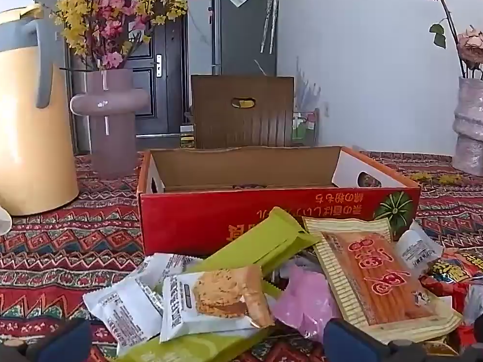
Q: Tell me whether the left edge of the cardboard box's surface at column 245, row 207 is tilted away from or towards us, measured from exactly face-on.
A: towards us
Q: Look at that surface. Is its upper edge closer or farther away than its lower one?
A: closer
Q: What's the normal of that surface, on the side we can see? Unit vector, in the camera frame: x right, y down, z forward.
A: (0.20, 0.33, -0.92)
